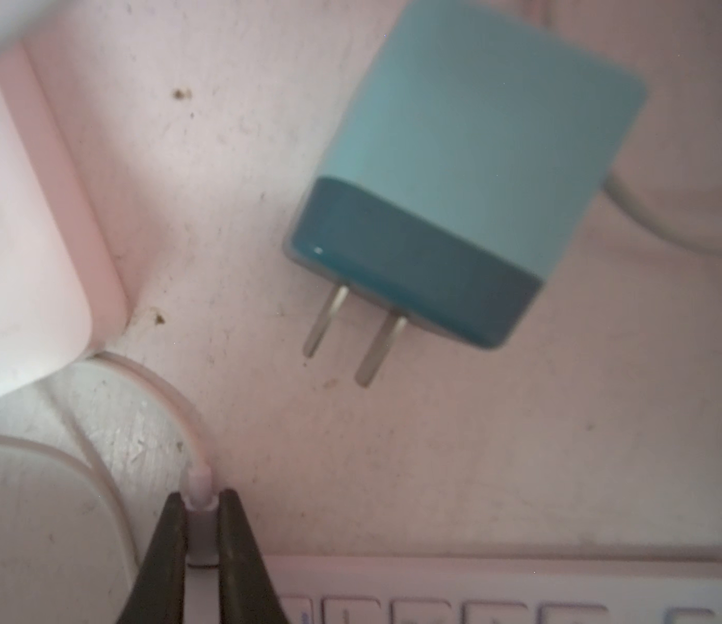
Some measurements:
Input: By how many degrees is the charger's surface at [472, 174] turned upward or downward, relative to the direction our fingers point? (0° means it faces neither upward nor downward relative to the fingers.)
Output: Upward by 21°.
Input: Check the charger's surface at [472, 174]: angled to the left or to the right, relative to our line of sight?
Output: To the right.
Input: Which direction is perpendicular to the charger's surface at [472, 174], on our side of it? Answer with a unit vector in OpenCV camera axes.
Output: (0.32, 0.09, -0.94)
